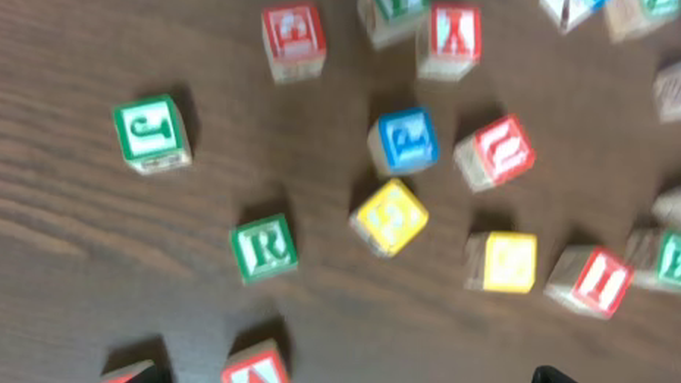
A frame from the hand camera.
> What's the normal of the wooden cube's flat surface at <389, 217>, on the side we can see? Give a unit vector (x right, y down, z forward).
x=0.14, y=-0.13, z=-0.98
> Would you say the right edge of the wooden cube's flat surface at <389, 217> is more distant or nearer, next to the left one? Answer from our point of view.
more distant
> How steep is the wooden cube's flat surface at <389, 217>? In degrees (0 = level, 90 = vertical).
0°
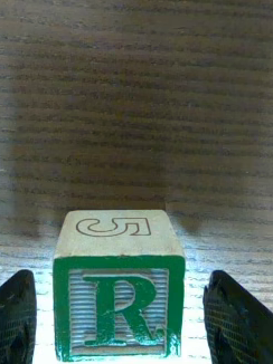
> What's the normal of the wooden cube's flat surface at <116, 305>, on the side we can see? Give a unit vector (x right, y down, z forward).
x=0.08, y=0.25, z=-0.96
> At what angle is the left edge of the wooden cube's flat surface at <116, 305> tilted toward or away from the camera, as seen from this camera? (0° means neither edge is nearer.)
toward the camera by 2°
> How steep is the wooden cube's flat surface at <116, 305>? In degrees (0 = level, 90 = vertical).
0°
